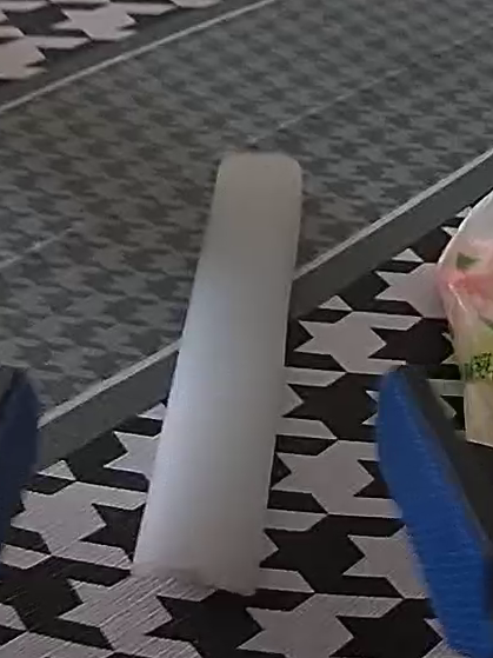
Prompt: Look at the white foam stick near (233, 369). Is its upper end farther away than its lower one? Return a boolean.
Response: True

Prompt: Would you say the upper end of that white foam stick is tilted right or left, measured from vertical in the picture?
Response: Right.

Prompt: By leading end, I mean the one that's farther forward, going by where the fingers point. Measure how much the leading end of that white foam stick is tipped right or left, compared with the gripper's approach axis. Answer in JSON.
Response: {"direction": "right", "degrees": 11}

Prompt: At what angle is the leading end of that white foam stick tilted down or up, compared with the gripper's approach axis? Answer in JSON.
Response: {"direction": "up", "degrees": 32}

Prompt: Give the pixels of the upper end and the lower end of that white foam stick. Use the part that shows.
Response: (267, 152) and (194, 584)

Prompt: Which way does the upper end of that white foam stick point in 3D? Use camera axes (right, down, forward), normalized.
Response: x=0.13, y=-0.84, z=0.53

